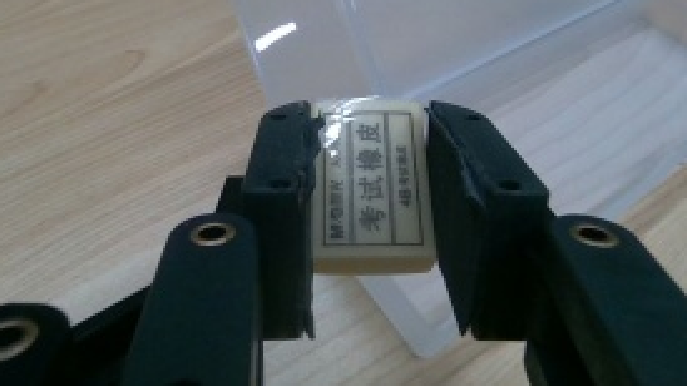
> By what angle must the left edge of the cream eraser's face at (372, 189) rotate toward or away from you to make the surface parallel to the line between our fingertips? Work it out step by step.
Normal (right, down, forward): x=0.04, y=-0.45, z=-0.89
Line between the fingertips: x=1.00, y=0.00, z=0.05
Result: 0 deg.
